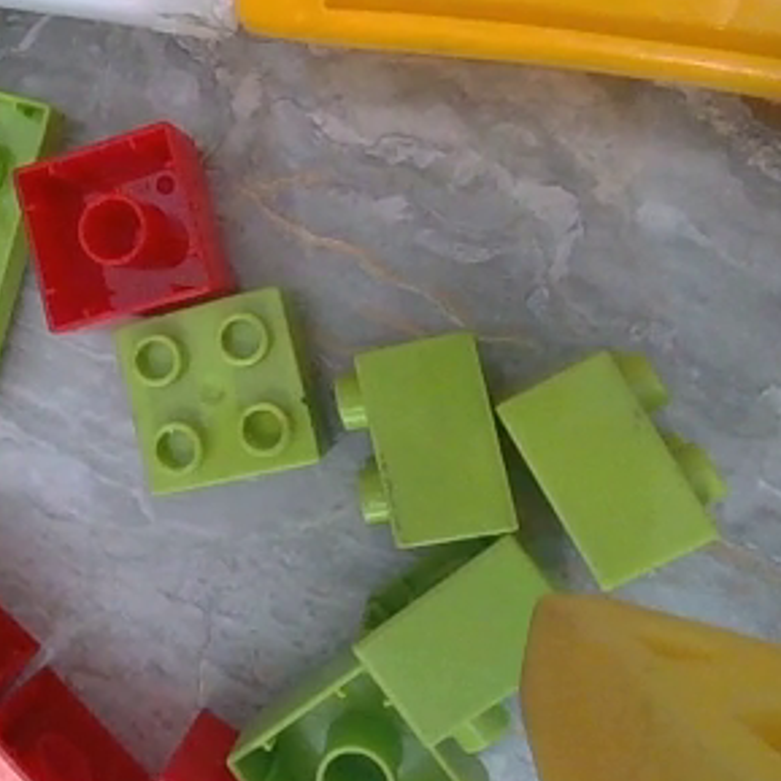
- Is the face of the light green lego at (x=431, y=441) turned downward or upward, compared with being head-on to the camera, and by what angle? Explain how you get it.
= Normal (right, down, forward): x=-0.08, y=0.07, z=-0.99
Result: Down by 7 degrees.
